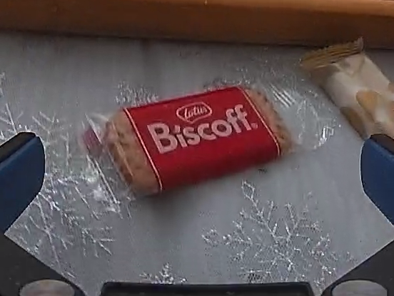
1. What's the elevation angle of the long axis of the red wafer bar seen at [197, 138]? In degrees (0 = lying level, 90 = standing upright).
5 deg
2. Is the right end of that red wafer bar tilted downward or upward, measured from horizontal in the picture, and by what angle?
Up by 13 deg
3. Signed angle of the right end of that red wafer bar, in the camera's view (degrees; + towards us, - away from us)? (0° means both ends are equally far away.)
-26
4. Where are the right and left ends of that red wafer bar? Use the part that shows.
[286, 116] and [106, 158]
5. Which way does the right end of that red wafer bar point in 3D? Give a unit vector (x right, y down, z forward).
x=0.88, y=-0.22, z=0.42
